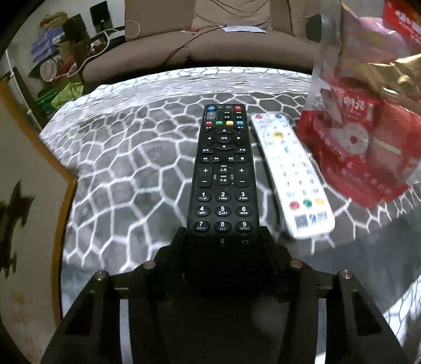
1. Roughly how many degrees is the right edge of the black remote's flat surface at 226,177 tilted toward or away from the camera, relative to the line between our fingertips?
5 degrees toward the camera
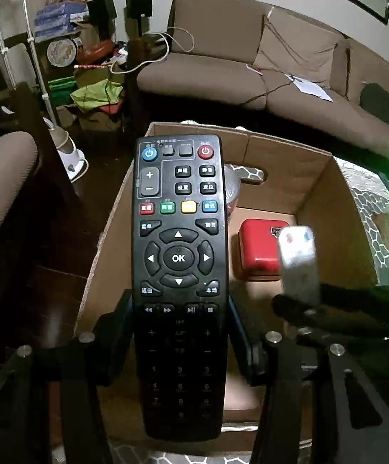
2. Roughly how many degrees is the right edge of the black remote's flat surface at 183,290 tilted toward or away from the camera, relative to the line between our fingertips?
4 degrees toward the camera
